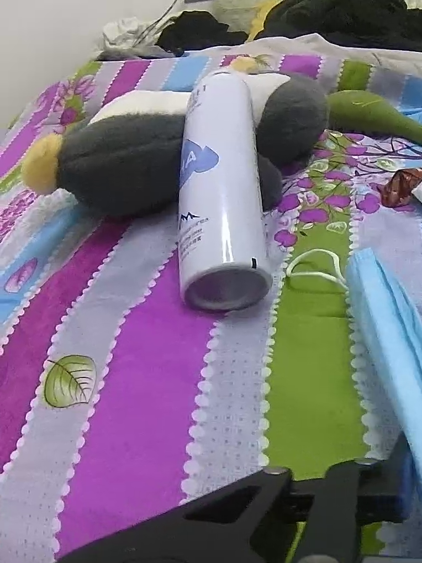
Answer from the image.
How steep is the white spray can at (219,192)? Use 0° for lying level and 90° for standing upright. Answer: 27 degrees.
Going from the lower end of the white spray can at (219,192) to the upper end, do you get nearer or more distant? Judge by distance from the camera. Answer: More distant.
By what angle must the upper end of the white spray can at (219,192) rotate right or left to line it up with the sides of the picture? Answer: 0 degrees.
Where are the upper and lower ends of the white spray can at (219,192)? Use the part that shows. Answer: (225,72) and (226,313)
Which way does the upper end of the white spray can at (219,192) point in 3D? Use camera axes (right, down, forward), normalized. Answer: [-0.08, -0.86, 0.50]
